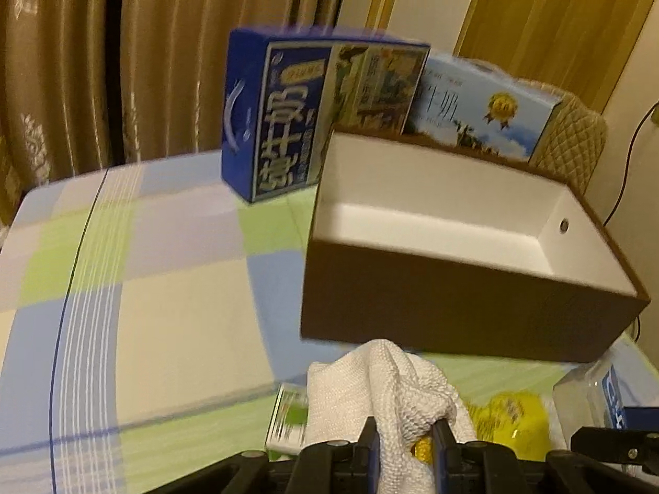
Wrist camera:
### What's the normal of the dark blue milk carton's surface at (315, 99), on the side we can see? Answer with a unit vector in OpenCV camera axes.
[0.62, 0.56, -0.55]

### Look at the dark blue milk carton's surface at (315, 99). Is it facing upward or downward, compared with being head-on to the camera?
downward

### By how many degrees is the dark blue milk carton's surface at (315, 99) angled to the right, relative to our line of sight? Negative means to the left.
37

